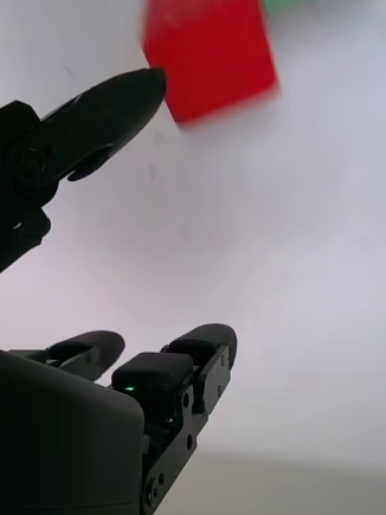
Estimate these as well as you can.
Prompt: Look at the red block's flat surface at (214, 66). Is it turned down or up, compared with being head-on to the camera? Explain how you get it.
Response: Normal (right, down, forward): (0.08, 0.80, -0.59)
Result: Down.

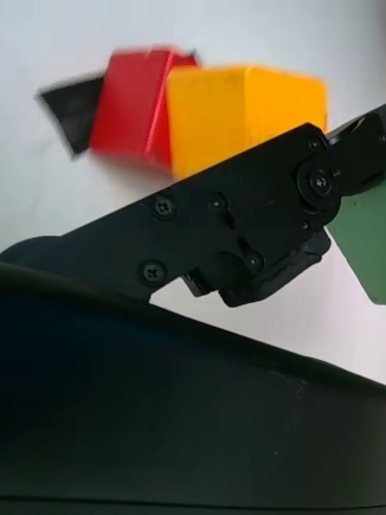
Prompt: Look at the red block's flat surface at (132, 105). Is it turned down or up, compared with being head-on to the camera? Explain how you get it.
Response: Normal (right, down, forward): (-0.78, -0.14, -0.61)
Result: Up.

